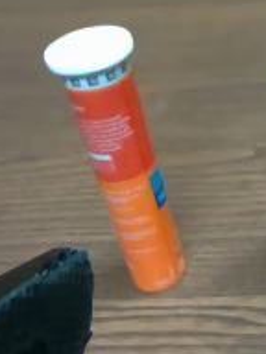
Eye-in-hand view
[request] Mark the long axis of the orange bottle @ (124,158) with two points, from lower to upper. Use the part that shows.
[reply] (165,288) and (84,28)
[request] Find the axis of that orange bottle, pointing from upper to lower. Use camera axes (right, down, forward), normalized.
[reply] x=0.24, y=0.75, z=0.62
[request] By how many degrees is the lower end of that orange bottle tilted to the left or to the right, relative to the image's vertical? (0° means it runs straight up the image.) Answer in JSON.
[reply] {"direction": "right", "degrees": 17}
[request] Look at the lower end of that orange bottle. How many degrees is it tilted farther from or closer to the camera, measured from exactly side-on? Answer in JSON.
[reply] {"direction": "farther", "degrees": 38}
